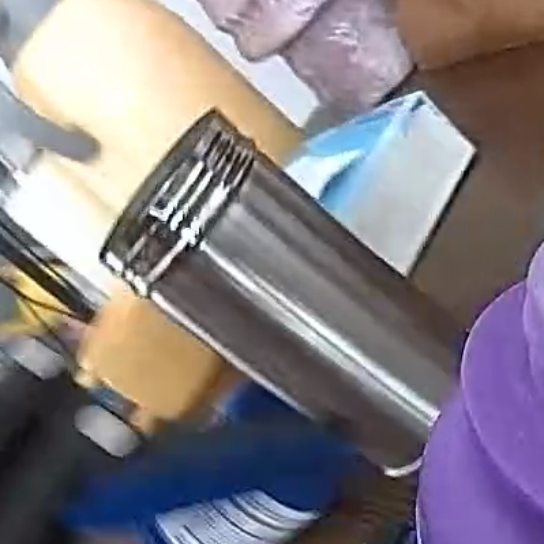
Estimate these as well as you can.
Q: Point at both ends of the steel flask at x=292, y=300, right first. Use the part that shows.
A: x=446, y=420 and x=144, y=175
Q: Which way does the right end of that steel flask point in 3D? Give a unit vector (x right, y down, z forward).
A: [0.75, 0.60, 0.28]
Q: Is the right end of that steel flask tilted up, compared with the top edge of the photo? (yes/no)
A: No
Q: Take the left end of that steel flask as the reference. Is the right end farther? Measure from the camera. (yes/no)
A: Yes
